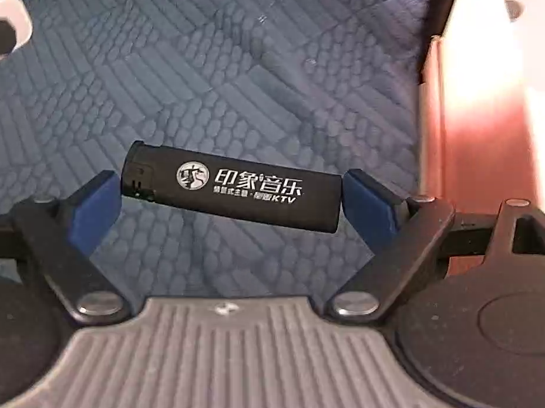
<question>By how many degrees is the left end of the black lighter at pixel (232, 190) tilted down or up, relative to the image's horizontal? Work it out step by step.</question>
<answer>Ends: left (122, 165); right (342, 209)
Result: 11° up</answer>
